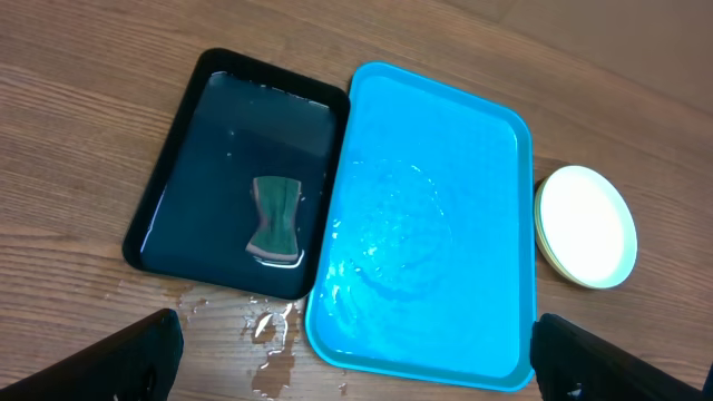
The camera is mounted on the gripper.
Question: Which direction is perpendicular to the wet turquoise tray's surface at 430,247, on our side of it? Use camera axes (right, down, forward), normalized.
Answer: x=0.31, y=-0.31, z=-0.90

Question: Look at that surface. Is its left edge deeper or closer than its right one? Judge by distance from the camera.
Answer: closer

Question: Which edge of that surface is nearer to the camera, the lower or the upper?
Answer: lower

